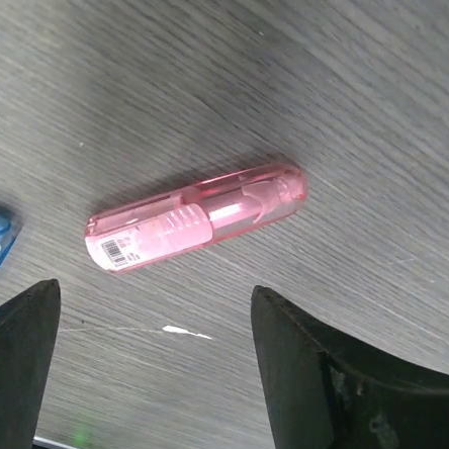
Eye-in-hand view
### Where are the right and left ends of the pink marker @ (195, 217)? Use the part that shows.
(306, 180) and (89, 253)

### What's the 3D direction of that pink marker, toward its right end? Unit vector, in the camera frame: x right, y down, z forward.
(0.95, -0.31, -0.08)

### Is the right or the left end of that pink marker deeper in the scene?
Left

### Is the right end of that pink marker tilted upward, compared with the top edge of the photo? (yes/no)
Yes

